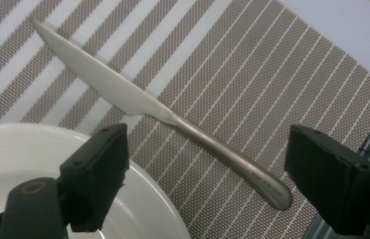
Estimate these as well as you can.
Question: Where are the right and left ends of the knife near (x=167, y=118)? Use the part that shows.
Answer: (x=294, y=198) and (x=24, y=29)

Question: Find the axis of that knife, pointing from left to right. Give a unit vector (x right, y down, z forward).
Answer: (0.85, 0.53, -0.01)

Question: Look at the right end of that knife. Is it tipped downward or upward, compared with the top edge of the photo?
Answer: downward

